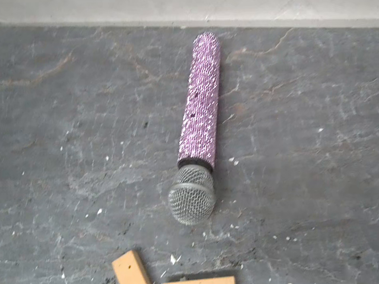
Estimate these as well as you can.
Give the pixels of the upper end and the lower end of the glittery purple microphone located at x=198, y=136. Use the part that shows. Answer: x=210, y=32 and x=188, y=224
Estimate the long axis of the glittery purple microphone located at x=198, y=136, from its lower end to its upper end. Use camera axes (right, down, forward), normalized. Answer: (0.13, -0.79, 0.60)
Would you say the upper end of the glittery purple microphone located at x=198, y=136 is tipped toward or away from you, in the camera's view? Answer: Away from me.
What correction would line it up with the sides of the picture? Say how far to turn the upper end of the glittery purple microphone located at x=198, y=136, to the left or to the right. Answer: Turn it 7° to the left.
